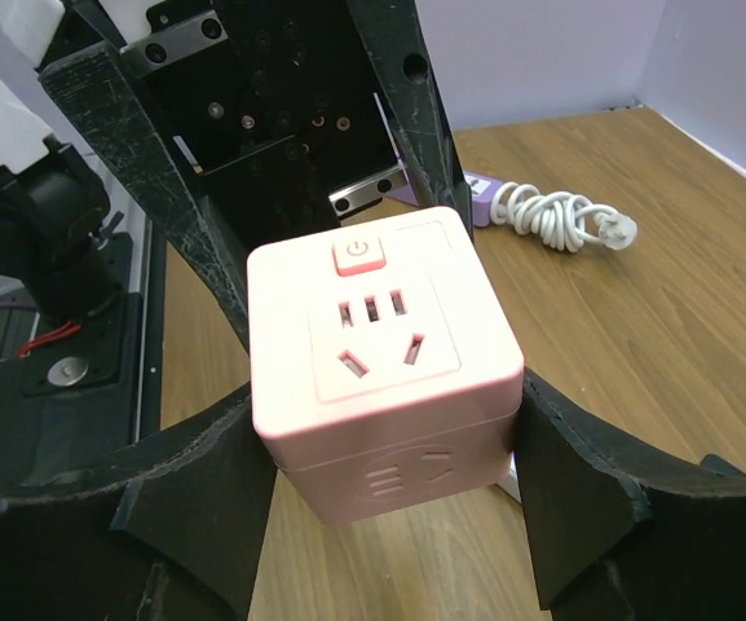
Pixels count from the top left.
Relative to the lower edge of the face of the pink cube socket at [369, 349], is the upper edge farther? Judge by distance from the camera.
yes
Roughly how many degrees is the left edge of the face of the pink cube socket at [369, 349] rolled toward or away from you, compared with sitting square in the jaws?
1 deg away from me
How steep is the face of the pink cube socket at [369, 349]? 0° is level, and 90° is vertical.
8 deg
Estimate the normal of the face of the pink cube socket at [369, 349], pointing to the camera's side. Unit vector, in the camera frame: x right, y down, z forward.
x=-0.09, y=-0.60, z=-0.80
